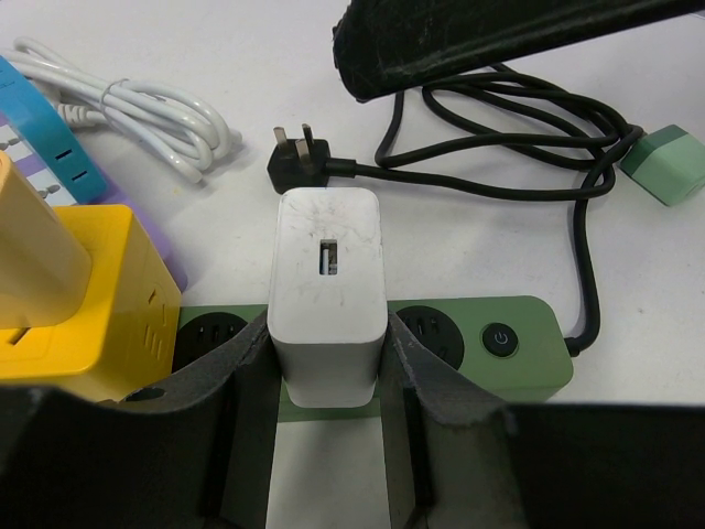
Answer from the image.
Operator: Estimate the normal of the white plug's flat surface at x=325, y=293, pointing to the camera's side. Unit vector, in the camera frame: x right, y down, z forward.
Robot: x=0.05, y=-0.57, z=-0.82
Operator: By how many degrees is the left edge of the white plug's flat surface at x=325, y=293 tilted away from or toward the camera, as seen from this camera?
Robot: 0 deg
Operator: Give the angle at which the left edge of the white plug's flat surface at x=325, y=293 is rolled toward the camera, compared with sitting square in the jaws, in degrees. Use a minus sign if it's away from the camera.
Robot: 3
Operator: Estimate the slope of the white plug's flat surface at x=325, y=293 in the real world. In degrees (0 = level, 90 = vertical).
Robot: 1 deg
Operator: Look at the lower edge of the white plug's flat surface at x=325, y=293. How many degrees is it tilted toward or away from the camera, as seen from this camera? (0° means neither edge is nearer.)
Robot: Toward the camera by 31 deg
